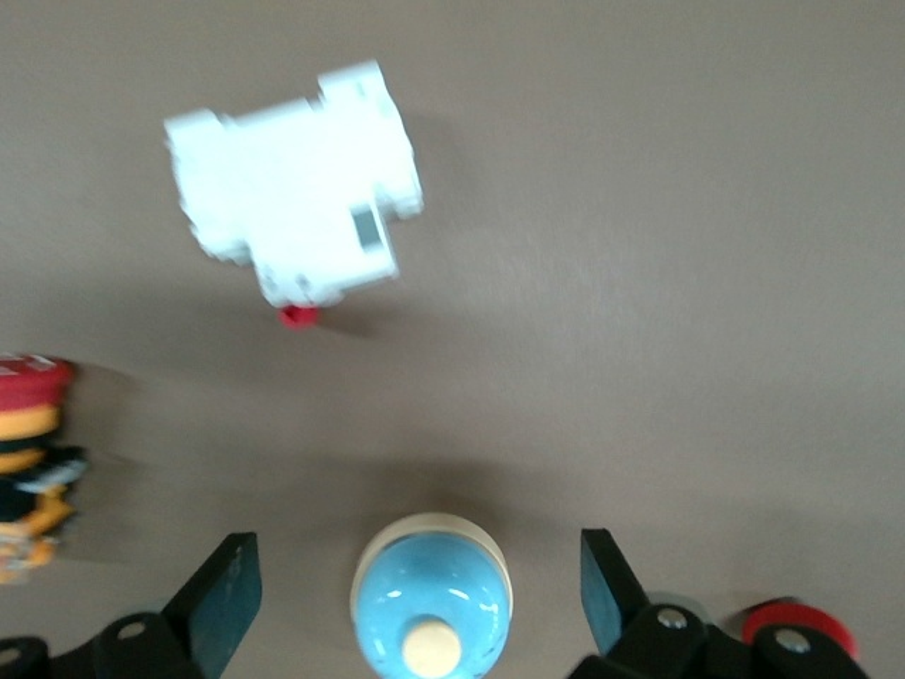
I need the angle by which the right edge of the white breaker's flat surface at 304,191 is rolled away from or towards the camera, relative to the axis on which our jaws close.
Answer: away by 2°
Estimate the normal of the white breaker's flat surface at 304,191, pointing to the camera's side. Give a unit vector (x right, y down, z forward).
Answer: (0.04, 0.07, -1.00)
